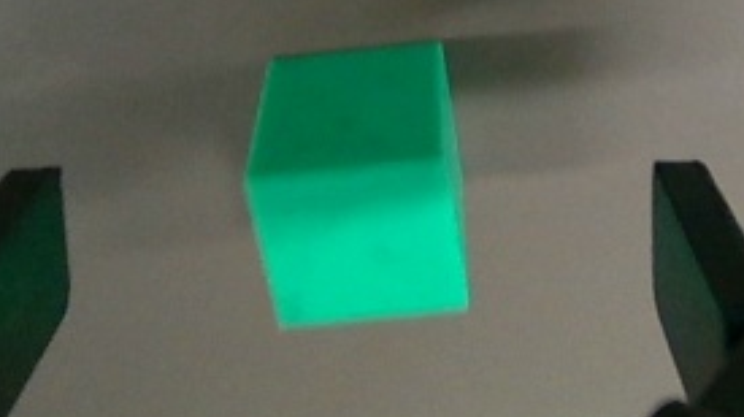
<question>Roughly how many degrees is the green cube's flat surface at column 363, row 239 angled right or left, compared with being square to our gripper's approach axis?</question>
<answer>4° left</answer>
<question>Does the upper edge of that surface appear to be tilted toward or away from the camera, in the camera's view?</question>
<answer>toward the camera</answer>
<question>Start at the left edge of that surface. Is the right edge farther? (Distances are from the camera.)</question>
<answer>no</answer>
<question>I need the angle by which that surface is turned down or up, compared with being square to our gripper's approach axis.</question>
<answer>15° down</answer>
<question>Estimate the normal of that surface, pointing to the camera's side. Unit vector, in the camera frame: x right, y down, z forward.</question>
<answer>[-0.10, 0.67, -0.73]</answer>
